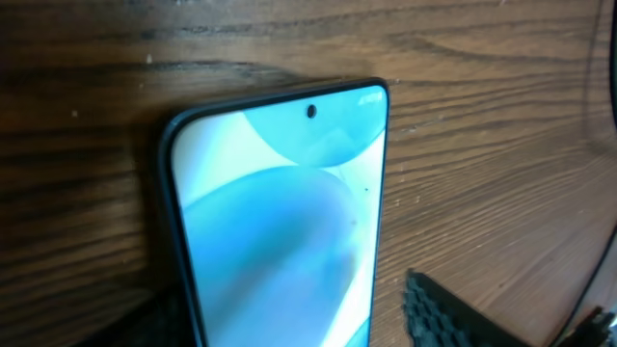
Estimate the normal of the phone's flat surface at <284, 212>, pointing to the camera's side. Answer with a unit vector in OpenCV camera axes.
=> x=0.54, y=0.27, z=-0.79
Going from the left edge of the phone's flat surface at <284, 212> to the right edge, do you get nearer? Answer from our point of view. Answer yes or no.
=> No
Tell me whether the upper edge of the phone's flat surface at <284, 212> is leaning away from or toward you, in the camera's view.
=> Toward
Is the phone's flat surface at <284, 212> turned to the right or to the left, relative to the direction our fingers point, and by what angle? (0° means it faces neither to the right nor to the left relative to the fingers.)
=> 33 degrees right
